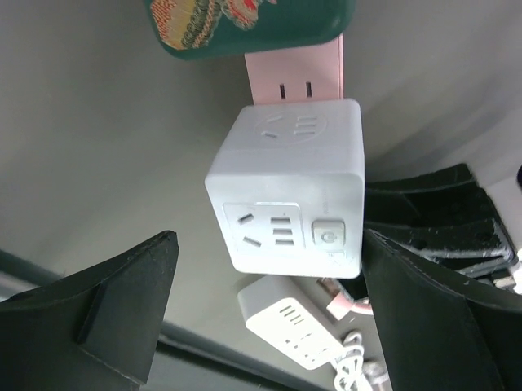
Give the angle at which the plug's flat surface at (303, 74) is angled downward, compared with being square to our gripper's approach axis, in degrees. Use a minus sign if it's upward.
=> -8
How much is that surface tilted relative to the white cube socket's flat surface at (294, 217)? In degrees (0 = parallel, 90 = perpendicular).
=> 4 degrees
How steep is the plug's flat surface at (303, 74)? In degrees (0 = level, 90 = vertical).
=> 23 degrees
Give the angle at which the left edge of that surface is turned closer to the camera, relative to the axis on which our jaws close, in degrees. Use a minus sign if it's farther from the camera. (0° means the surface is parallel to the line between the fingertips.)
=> -6
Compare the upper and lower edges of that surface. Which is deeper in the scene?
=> Lower
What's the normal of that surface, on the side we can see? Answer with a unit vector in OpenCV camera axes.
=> [-0.12, 0.66, -0.74]
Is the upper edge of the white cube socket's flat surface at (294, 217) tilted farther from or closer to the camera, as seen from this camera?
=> Closer
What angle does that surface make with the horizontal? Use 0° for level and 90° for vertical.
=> 25 degrees
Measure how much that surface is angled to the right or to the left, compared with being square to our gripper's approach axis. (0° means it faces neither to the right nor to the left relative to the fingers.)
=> Left by 9 degrees
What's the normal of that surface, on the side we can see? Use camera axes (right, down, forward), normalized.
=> [-0.18, 0.62, -0.77]
